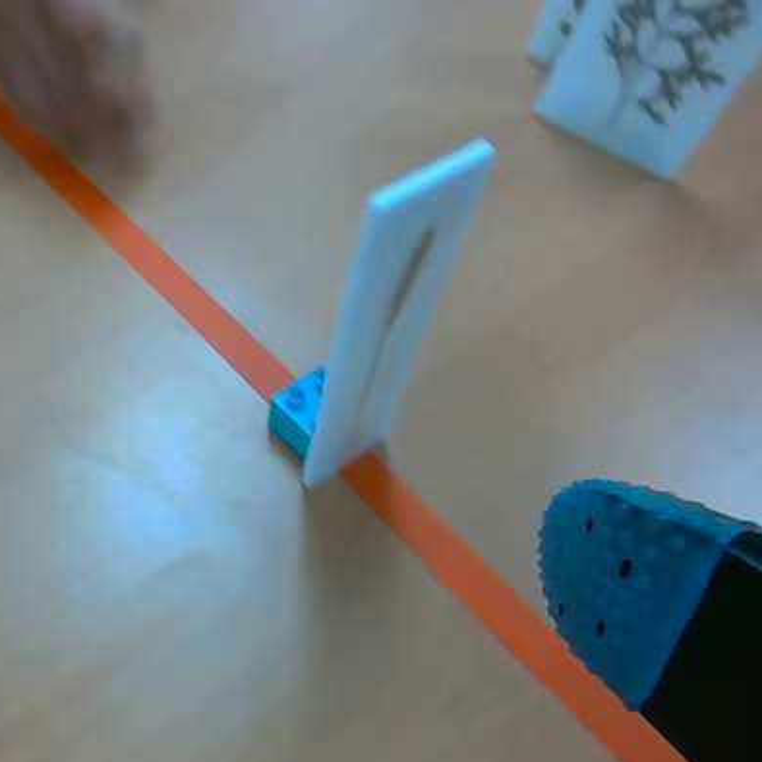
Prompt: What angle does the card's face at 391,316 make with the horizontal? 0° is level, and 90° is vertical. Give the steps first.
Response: Normal (right, down, forward): (0.68, 0.63, -0.36)
Up: (0.23, -0.58, -0.78)
Result: 86 deg.

